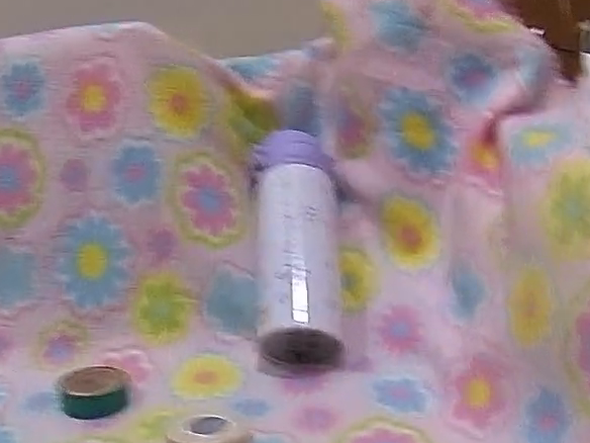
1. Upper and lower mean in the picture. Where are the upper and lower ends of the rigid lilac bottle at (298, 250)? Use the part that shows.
(290, 130) and (300, 370)
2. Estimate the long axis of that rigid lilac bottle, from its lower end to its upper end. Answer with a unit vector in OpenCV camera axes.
x=-0.01, y=-0.79, z=0.61
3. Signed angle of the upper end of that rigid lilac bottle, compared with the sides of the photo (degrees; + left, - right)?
2
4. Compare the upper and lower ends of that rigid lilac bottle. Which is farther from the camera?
the upper end
